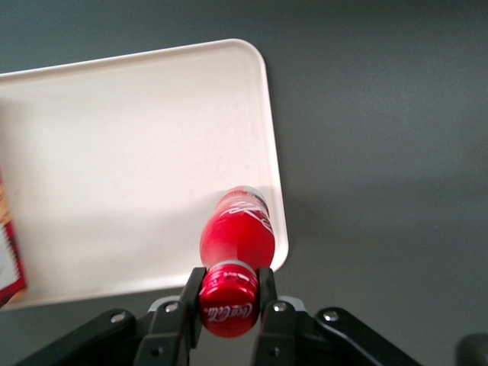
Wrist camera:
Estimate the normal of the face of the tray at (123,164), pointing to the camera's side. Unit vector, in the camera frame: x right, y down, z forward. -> [0.01, 0.12, -0.99]
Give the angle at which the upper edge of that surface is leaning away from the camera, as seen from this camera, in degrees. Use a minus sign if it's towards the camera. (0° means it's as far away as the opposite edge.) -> -4
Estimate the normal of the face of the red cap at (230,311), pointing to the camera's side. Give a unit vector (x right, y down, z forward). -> [0.03, 0.15, -0.99]
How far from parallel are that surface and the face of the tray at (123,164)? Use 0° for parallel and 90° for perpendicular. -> 2°.
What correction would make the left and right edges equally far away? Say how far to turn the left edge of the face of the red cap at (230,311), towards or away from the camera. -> 0°.
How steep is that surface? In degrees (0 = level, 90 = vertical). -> 2°.
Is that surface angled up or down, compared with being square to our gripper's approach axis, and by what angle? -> Down by 1°.
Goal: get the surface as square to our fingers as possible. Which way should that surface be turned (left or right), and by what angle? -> Turn it left by 3°.
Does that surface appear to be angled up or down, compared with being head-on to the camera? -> Down.
